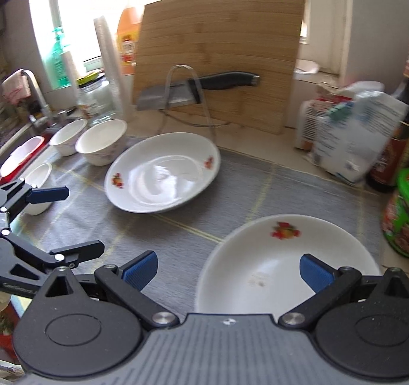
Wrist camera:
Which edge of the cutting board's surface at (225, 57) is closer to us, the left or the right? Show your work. Normal (right, down, forward): x=-0.57, y=0.34, z=-0.74
Result: right
